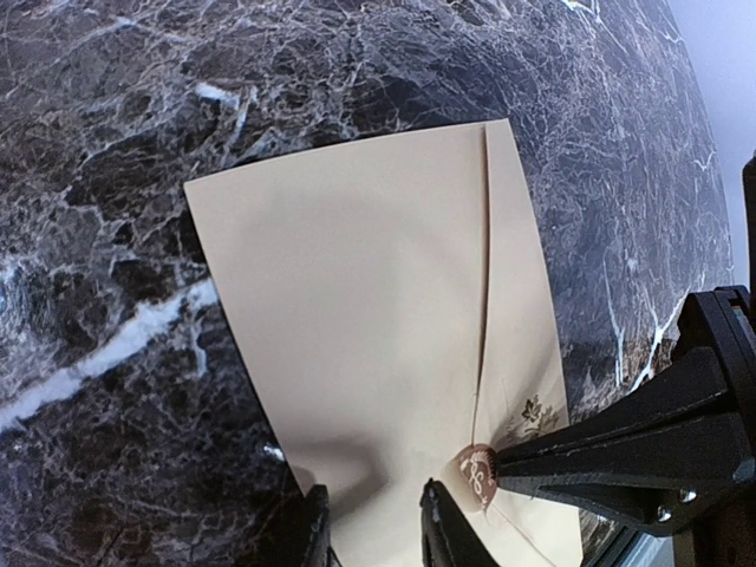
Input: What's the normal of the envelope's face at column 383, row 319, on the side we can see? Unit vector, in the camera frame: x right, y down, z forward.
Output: x=0.53, y=-0.03, z=-0.85
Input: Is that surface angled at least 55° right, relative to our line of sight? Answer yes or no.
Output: no
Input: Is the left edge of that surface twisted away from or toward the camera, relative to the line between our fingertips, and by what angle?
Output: 31° toward
